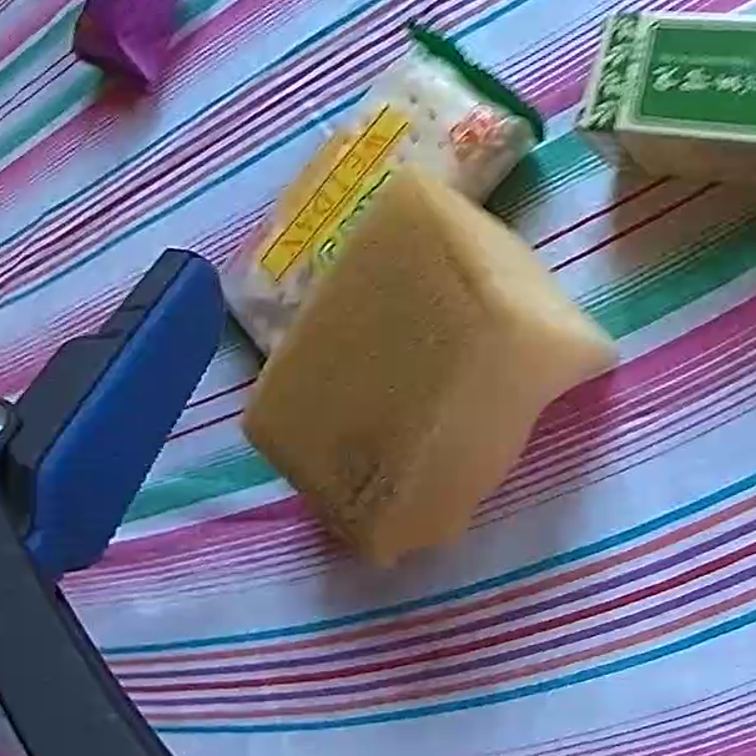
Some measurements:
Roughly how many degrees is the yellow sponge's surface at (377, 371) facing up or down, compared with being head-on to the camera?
7° down
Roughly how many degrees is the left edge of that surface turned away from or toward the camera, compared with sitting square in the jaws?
27° away from the camera
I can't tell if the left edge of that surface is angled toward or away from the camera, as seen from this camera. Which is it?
Away from the camera
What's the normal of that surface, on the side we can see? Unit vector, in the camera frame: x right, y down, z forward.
(-0.62, 0.10, -0.78)
